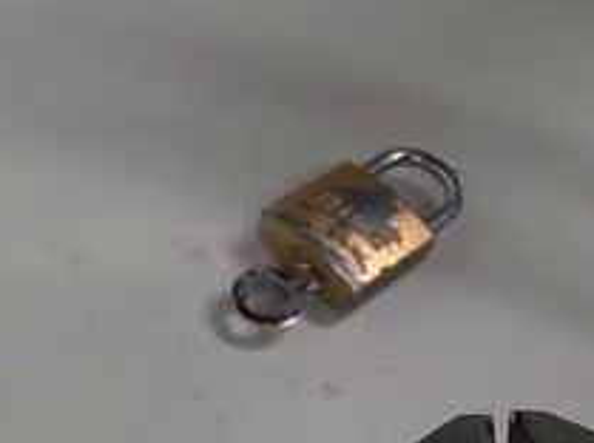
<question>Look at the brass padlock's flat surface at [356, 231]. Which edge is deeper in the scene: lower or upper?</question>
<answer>Upper.</answer>
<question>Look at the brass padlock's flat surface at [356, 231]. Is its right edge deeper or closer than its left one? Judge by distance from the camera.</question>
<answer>Deeper.</answer>
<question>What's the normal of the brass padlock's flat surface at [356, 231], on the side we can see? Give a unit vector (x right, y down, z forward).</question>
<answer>x=0.20, y=-0.61, z=-0.77</answer>
